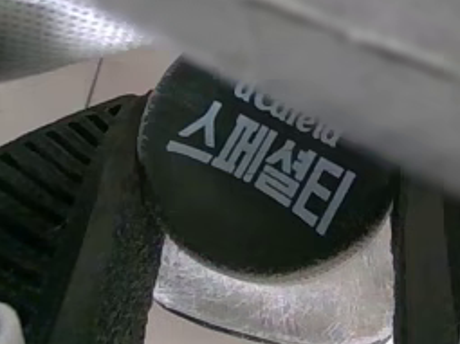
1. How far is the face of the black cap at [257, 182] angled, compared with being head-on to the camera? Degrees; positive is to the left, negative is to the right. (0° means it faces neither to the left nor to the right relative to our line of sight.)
10
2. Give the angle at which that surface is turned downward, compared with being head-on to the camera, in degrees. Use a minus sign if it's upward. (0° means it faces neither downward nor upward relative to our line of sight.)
0
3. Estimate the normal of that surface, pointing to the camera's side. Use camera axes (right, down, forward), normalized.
x=-0.21, y=-0.02, z=-0.98
